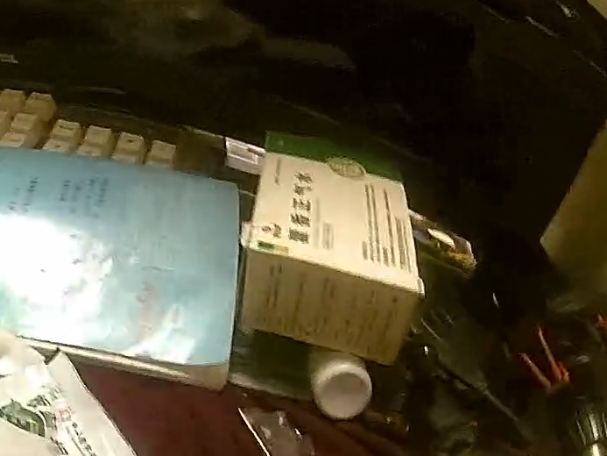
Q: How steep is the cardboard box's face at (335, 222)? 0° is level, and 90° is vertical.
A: 15 degrees
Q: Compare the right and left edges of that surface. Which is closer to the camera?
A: Left
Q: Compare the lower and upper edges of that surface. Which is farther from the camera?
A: Upper
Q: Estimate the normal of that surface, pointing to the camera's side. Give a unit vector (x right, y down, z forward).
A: [0.15, -0.79, -0.60]
